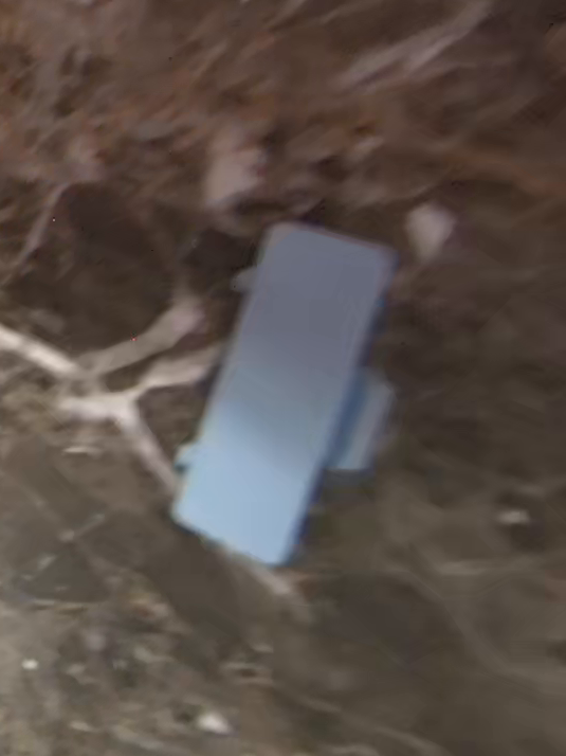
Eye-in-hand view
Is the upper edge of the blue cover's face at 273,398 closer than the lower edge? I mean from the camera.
Yep.
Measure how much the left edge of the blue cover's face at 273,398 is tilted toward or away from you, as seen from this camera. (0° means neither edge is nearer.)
4° toward.
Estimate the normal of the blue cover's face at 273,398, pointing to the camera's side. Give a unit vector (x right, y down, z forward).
[0.08, 0.15, -0.99]
